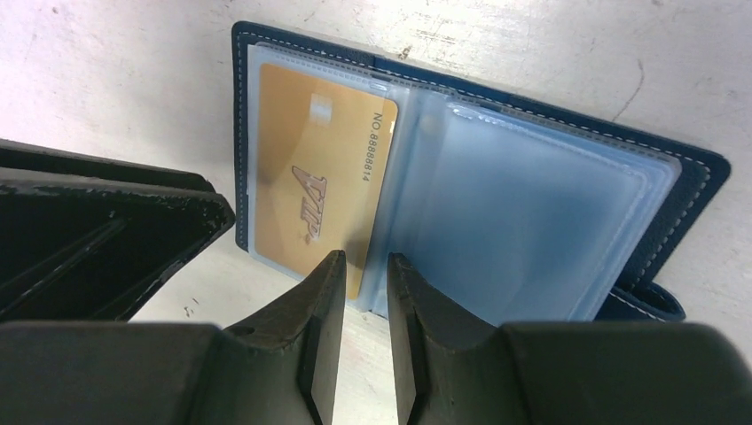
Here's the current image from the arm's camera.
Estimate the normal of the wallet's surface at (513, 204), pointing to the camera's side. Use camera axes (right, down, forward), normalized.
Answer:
[-0.53, 0.32, -0.78]
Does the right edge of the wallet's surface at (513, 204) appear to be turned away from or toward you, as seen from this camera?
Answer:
Toward me.
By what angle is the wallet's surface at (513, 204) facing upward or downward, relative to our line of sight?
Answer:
Downward by 18 deg.
